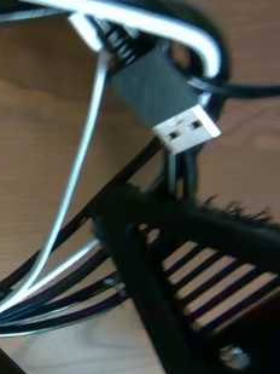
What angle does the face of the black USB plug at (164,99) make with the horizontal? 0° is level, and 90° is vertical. 57 deg.
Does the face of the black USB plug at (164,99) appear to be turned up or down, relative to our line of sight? Down.
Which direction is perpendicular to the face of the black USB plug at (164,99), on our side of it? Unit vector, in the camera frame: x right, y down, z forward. x=0.00, y=0.62, z=-0.78
